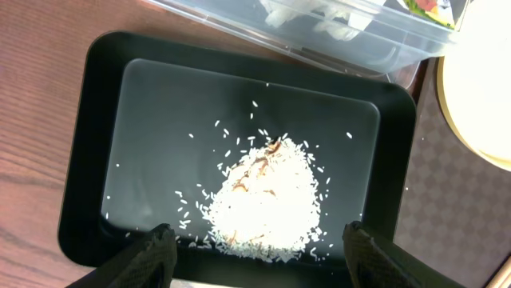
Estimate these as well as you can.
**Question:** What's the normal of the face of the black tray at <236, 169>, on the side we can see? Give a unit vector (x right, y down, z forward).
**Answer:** x=0.05, y=0.02, z=-1.00

